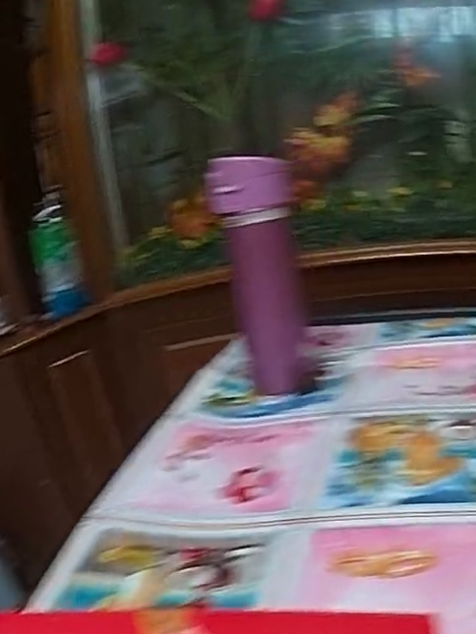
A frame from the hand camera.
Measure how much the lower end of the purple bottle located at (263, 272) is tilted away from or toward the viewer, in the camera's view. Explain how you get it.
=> Ends: lower (287, 393); upper (242, 151)
Axis, upper to lower (right, down, forward): [0.23, 0.94, 0.23]
Result: 10° away from the viewer
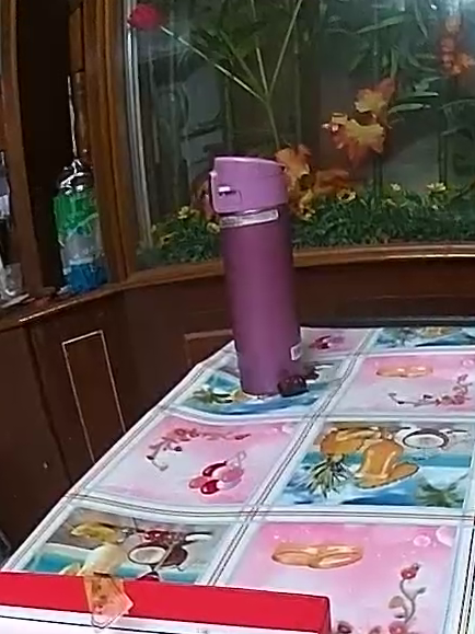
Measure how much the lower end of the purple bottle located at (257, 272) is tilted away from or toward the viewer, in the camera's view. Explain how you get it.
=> Ends: lower (272, 393); upper (247, 152)
Axis, upper to lower (right, down, forward): [0.16, 0.96, 0.24]
Result: 11° away from the viewer
